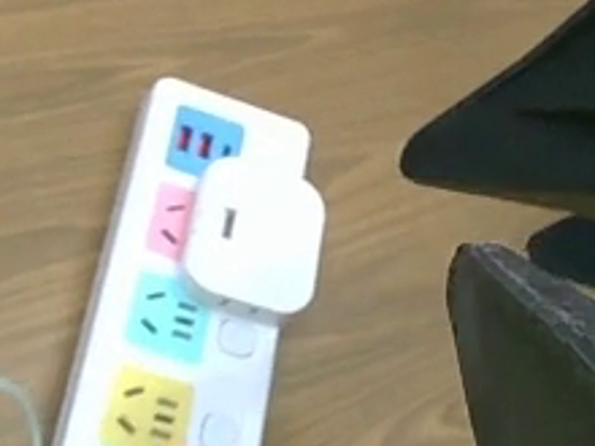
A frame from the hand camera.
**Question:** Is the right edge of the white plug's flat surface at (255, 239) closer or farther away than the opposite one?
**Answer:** Farther away.

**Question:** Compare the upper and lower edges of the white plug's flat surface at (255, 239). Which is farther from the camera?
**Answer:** Upper.

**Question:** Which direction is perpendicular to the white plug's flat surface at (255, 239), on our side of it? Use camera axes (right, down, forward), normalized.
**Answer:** x=0.36, y=-0.40, z=-0.84

